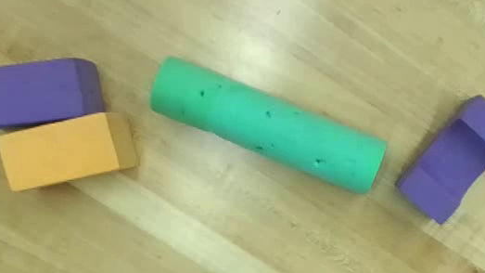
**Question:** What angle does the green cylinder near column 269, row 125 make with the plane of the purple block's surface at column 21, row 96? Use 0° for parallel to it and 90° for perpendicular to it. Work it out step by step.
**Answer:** Ends: right column 376, row 173; left column 157, row 74
Axis, left to right (right, down, forward): (0.90, 0.39, -0.21)
Other normal: (-0.14, -0.04, -0.99)
Result: 4 degrees

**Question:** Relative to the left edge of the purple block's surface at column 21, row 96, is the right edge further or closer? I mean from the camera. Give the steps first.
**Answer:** Normal (right, down, forward): (-0.14, -0.04, -0.99)
Result: closer

